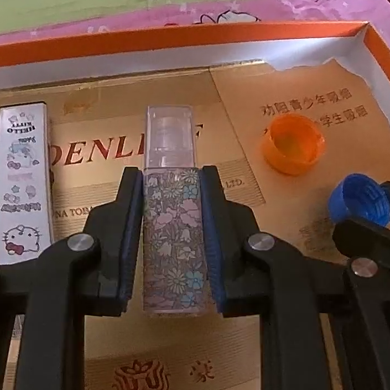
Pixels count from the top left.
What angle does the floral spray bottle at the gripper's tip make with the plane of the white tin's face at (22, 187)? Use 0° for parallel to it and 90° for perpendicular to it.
4°
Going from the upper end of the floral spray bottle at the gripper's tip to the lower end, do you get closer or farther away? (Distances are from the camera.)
closer
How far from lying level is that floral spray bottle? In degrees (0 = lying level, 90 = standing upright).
1°
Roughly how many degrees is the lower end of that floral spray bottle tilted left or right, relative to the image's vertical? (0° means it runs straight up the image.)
right by 2°
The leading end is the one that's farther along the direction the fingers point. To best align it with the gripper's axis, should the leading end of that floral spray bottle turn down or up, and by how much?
turn it down by 37°
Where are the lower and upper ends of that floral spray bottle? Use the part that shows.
(176, 316) and (169, 105)
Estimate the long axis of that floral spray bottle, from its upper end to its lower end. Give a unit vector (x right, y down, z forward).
[0.06, 0.94, -0.33]
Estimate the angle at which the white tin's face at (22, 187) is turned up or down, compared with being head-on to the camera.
up by 25°
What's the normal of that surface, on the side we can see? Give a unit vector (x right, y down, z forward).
[0.18, -0.40, -0.90]
